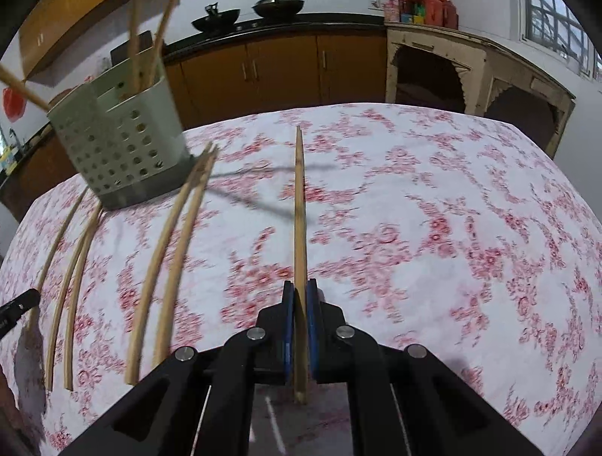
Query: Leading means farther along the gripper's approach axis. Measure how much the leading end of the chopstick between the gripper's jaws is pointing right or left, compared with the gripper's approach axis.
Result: Left by 1°
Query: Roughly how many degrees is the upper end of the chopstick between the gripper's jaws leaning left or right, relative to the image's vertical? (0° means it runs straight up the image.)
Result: Left by 1°
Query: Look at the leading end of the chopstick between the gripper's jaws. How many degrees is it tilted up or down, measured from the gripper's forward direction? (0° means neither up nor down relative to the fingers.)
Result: Up by 34°
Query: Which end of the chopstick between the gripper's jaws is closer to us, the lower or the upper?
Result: The lower end
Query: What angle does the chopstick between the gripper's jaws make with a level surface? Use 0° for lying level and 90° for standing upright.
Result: 1°
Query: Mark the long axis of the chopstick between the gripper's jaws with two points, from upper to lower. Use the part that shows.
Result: (299,126) and (301,403)
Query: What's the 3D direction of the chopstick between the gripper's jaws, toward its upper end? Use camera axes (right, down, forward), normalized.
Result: (-0.01, -0.75, 0.66)
